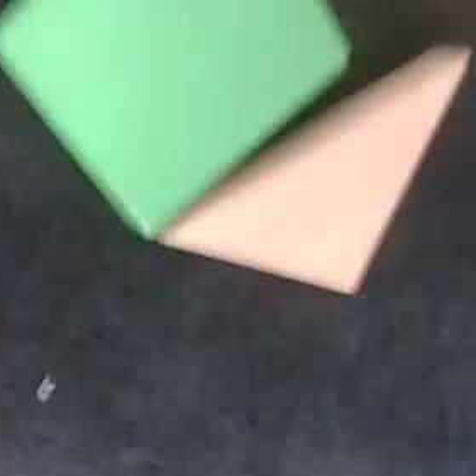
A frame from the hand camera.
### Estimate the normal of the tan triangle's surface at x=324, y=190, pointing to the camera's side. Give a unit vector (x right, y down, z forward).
[0.48, 0.26, -0.84]

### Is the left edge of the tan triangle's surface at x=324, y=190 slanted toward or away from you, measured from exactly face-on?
Toward.

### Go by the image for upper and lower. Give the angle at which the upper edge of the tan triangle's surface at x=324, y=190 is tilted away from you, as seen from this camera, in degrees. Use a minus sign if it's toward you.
-15

